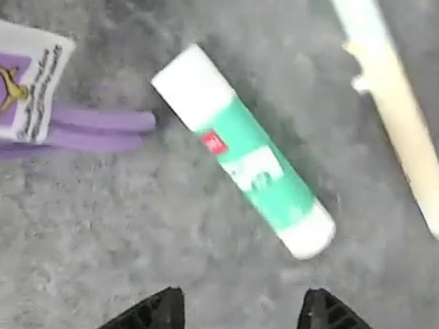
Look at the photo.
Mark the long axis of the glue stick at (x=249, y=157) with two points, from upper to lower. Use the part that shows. (x=170, y=63) and (x=325, y=248)
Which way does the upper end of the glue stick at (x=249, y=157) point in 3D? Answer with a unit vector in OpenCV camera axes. [-0.65, -0.74, -0.17]
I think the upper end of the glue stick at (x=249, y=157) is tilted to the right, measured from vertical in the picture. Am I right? no
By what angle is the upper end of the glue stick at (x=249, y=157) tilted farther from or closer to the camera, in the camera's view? closer by 12 degrees
